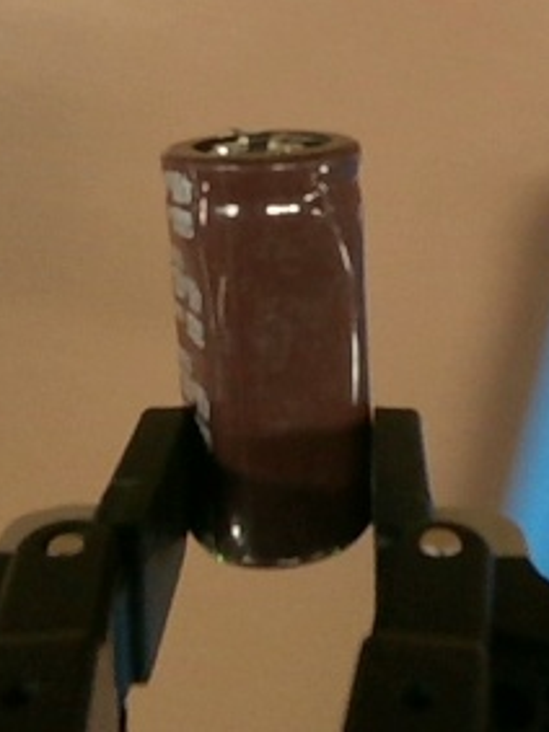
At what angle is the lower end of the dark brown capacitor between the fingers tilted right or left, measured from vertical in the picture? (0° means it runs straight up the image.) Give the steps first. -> Ends: lower <291, 564>; upper <253, 131>
Result: 5 degrees right
